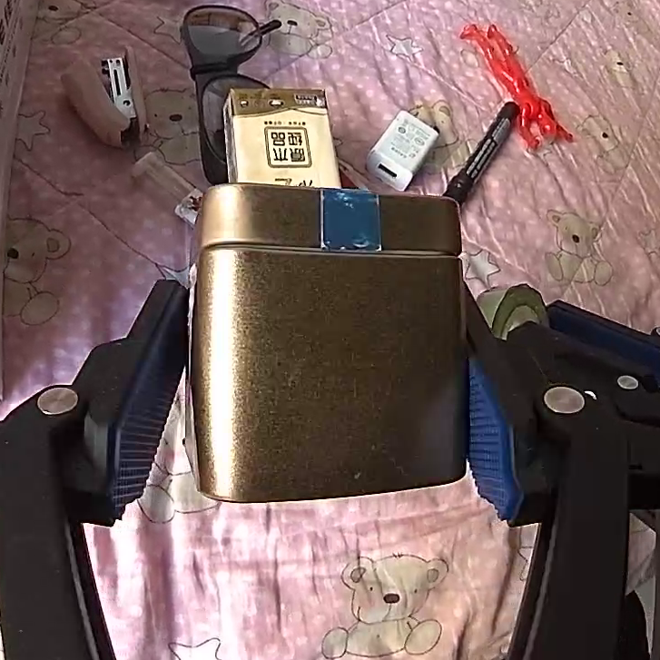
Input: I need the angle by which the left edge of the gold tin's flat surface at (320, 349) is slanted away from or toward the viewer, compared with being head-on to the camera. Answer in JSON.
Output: {"direction": "toward", "degrees": 15}
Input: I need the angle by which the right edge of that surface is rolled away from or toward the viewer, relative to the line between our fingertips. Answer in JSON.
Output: {"direction": "away", "degrees": 13}
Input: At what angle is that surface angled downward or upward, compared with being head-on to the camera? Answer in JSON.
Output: {"direction": "down", "degrees": 2}
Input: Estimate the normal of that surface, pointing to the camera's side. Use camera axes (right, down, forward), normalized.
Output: [0.27, 0.00, -0.96]
